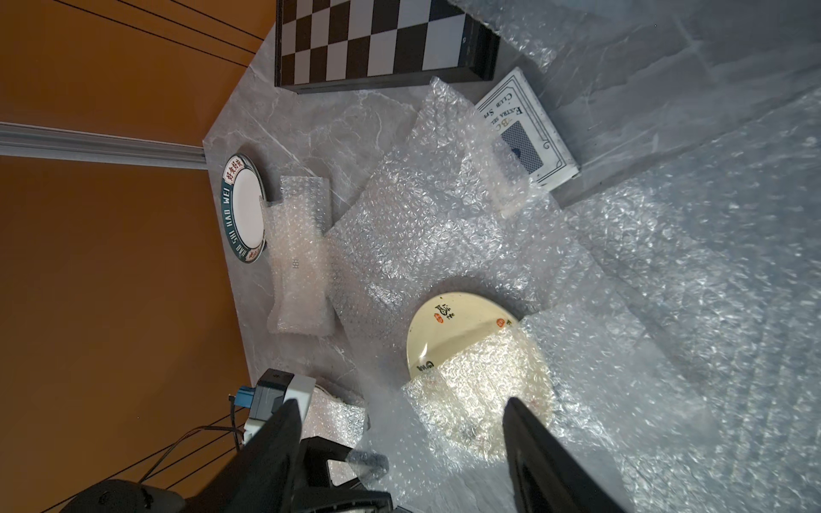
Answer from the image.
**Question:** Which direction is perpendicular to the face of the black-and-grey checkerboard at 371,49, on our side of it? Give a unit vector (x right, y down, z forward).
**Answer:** [-0.61, 0.13, -0.78]

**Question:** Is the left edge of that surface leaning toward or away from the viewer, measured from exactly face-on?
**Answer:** Away

